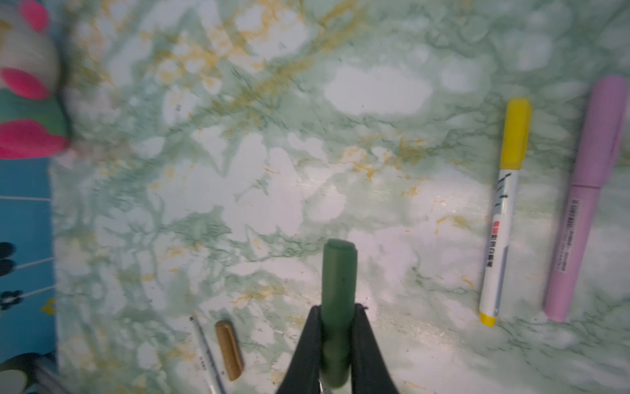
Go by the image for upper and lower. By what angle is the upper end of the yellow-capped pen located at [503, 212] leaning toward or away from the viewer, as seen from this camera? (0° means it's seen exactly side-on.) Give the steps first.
Ends: upper [522, 97]; lower [485, 324]
Axis, lower to upper (right, down, forward): (0.09, -0.99, -0.13)
Result: 6 deg toward

